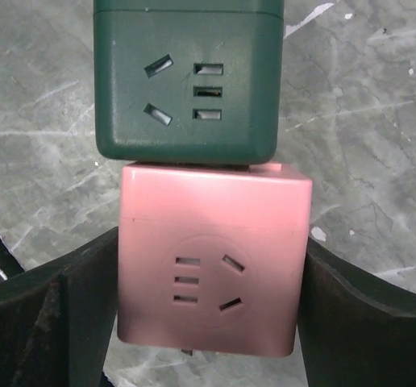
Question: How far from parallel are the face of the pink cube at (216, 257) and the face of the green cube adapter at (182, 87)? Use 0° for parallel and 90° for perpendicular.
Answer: 4 deg

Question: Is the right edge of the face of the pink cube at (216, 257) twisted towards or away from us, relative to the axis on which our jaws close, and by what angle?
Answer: towards us by 2 deg

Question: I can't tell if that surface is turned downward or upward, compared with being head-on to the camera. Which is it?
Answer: downward

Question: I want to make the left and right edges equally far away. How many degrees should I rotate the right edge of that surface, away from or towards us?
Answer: turn it away from us by 3 deg

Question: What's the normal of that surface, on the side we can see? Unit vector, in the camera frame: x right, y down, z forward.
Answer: (-0.08, 0.14, -0.99)

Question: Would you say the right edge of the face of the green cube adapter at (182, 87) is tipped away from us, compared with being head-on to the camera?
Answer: no

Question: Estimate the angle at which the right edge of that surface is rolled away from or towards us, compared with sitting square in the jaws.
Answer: towards us by 2 deg

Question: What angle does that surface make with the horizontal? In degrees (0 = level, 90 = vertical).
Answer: 6 deg

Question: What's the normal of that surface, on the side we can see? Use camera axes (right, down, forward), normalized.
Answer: (-0.07, 0.08, -0.99)

